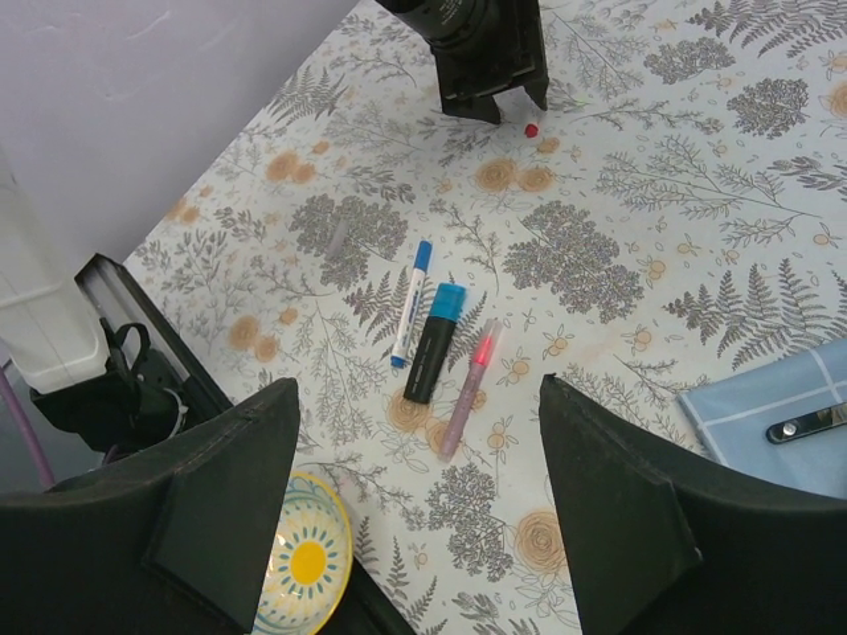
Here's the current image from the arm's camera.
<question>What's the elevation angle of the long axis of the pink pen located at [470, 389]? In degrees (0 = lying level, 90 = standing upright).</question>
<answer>1 degree</answer>
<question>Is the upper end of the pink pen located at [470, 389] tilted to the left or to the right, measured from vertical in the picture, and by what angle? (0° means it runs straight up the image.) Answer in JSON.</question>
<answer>{"direction": "right", "degrees": 21}</answer>
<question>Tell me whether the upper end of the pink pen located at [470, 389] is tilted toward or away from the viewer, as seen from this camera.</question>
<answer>away</answer>
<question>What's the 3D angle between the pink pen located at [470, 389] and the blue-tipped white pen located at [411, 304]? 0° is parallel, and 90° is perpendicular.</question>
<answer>12 degrees</answer>
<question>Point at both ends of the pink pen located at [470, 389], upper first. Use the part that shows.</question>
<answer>[496, 320] and [443, 459]</answer>
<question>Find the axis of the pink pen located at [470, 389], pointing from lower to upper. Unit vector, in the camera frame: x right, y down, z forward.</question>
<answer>(0.37, -0.90, 0.24)</answer>
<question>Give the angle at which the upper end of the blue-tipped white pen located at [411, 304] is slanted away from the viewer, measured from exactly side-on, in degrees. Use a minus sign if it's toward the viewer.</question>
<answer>23</answer>
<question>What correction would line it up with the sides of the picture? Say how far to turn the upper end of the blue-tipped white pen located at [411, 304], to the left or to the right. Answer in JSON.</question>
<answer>{"turn": "left", "degrees": 13}</answer>
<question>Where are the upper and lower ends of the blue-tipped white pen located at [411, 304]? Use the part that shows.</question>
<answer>[426, 241] and [396, 367]</answer>
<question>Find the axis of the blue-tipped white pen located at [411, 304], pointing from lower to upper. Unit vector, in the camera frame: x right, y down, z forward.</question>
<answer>(0.21, -0.91, 0.37)</answer>
